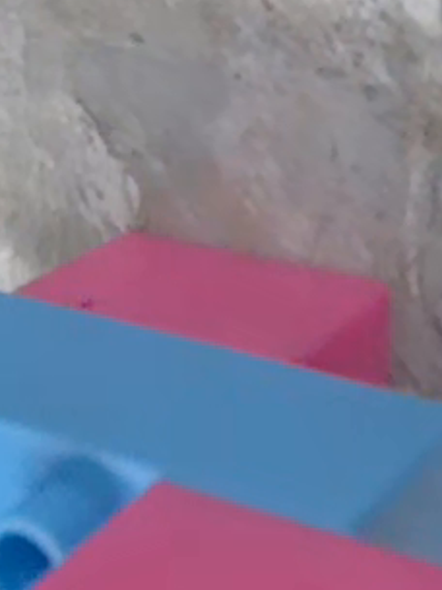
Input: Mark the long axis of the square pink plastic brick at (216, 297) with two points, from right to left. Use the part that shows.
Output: (398, 338) and (30, 255)
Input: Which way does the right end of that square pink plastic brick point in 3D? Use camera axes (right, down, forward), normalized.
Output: x=0.84, y=0.18, z=-0.52
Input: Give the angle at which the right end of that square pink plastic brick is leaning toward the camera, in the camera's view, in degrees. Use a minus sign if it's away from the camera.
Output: 32
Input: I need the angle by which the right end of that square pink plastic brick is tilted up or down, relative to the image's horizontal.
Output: down by 13 degrees
